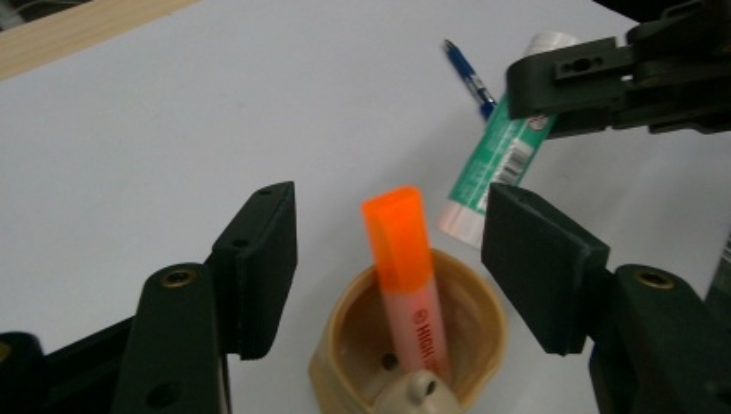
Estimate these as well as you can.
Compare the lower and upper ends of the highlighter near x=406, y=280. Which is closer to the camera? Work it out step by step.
Ends: upper x=387, y=189; lower x=427, y=379
Axis, lower to upper (right, down, forward): x=-0.22, y=-0.88, z=-0.42
Result: upper
